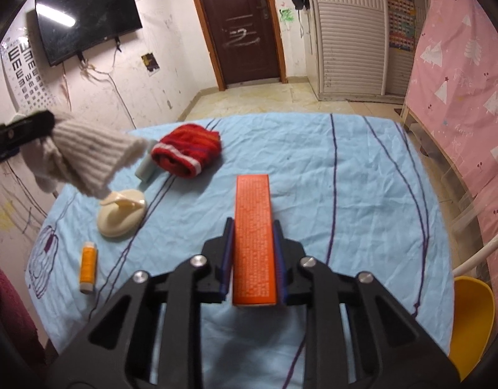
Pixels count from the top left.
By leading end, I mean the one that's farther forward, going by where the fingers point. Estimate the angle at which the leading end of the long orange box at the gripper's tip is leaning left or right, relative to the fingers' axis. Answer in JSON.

{"direction": "left", "degrees": 1}

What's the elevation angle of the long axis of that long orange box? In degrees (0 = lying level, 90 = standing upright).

3 degrees

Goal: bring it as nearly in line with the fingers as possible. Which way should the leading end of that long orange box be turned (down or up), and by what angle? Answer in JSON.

{"turn": "down", "degrees": 35}

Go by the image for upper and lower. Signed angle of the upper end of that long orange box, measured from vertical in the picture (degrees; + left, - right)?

1

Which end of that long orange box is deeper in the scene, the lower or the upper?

the upper end

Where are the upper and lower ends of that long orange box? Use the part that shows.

(252, 174) and (255, 305)

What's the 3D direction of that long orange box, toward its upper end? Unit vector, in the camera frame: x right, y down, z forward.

[0.00, -0.81, 0.58]

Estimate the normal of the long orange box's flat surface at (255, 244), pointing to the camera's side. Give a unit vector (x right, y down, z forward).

[-0.05, -0.58, -0.81]

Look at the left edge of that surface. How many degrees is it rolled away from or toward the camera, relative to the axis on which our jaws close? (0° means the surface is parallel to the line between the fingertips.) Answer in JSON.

{"direction": "away", "degrees": 2}

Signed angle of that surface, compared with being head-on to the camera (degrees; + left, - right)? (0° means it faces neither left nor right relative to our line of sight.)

1

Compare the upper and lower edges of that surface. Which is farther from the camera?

the upper edge

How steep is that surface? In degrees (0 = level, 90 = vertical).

8 degrees

